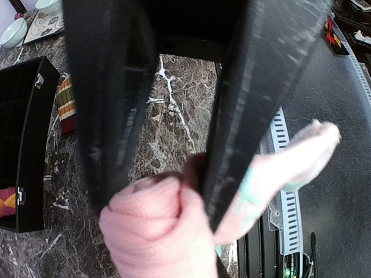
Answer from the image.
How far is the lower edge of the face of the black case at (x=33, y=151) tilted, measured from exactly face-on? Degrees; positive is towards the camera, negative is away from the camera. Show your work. Normal (right, down, forward): [1.00, -0.05, 0.05]
Result: 3
